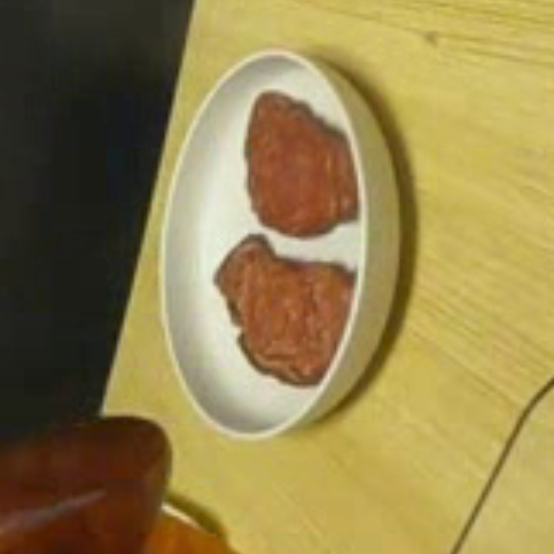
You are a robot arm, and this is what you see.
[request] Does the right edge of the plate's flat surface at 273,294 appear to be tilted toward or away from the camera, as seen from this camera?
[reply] Toward.
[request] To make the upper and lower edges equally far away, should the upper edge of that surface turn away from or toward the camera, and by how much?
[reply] Turn it toward the camera by 2°.
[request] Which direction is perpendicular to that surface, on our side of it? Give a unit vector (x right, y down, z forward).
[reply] x=-0.88, y=-0.03, z=-0.48
